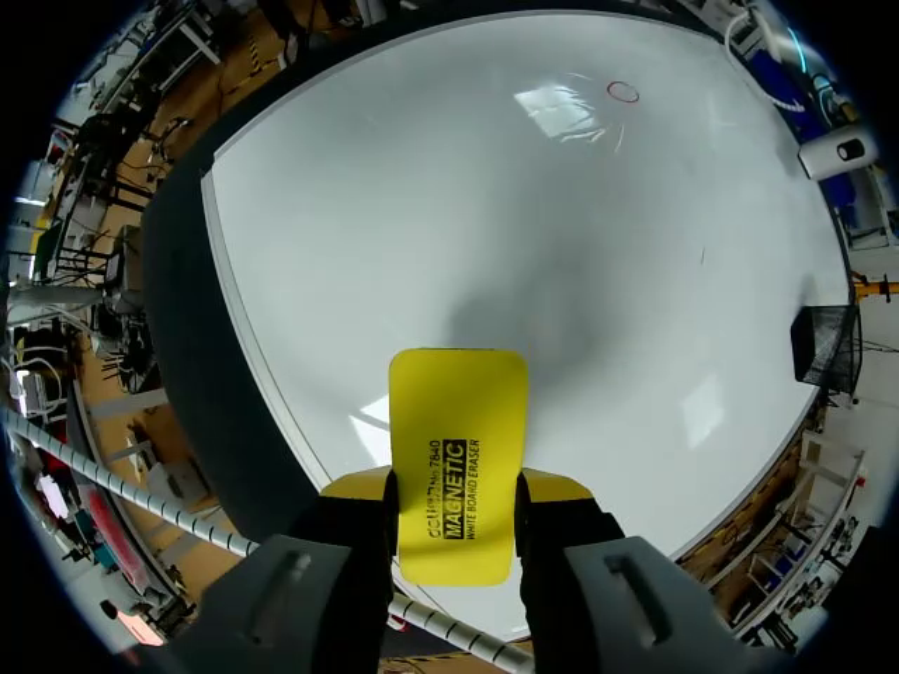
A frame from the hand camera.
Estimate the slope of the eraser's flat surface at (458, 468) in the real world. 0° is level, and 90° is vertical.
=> 5°.
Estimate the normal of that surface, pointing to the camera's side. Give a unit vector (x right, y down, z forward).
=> x=-0.01, y=-0.04, z=-1.00
